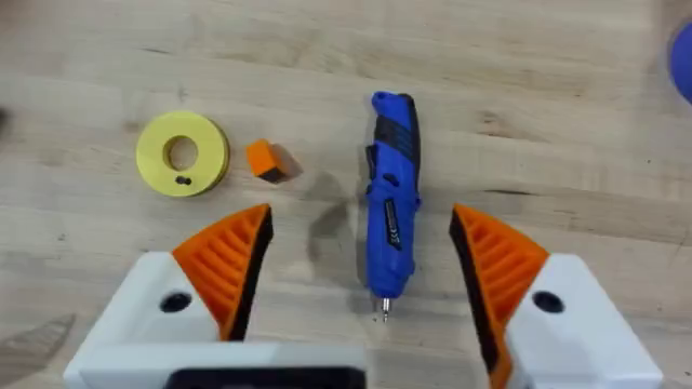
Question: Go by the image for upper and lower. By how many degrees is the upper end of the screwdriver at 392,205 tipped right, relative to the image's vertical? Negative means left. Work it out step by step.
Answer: Ends: upper 399,92; lower 385,320
Result: 4

